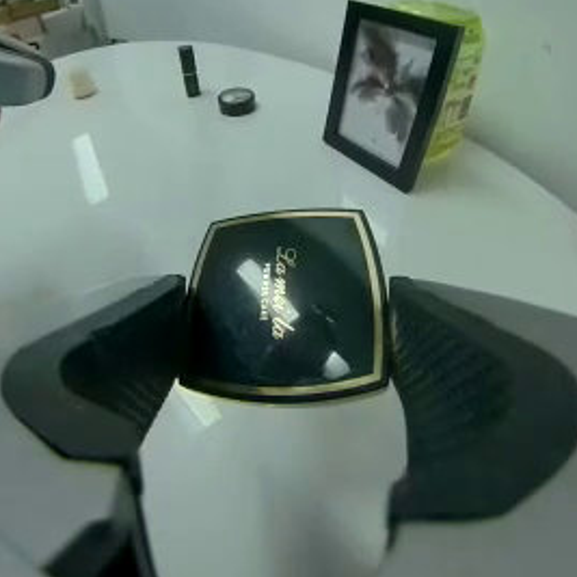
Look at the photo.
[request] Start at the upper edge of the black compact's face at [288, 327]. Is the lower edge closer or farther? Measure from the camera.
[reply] closer
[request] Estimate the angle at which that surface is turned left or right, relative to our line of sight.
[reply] 6 degrees left
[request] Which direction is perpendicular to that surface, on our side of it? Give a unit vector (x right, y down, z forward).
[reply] x=-0.11, y=-0.31, z=-0.95
